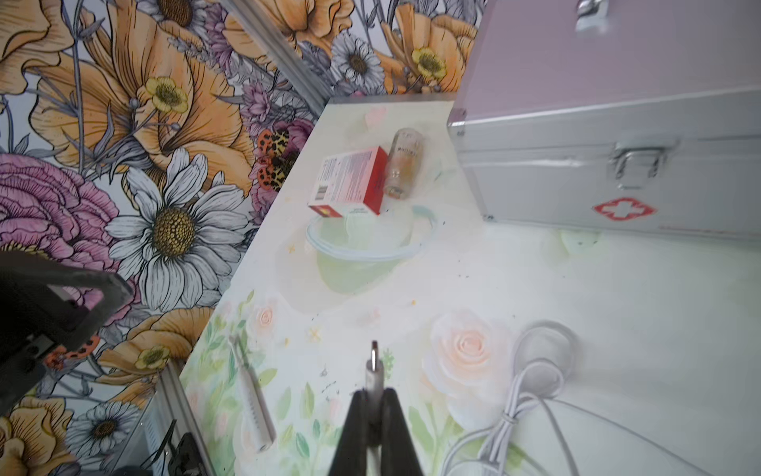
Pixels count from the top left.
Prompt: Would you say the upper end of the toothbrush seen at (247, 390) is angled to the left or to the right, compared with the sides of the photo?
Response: To the left.

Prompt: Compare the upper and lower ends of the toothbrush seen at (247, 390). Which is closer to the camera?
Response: The lower end.

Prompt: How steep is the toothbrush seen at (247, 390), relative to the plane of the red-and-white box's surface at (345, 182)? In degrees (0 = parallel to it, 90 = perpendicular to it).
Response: 3 degrees.

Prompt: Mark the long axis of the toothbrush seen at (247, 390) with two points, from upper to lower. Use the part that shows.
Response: (231, 334) and (265, 450)

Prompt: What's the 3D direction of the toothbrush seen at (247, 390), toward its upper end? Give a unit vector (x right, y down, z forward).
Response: [-0.58, -0.44, 0.68]

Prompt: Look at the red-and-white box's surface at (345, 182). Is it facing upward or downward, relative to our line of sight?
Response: Upward.

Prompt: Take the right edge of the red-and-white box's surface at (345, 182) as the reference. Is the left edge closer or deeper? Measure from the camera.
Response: Deeper.

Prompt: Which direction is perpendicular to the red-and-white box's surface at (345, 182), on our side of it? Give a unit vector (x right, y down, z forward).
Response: [-0.50, -0.39, -0.77]

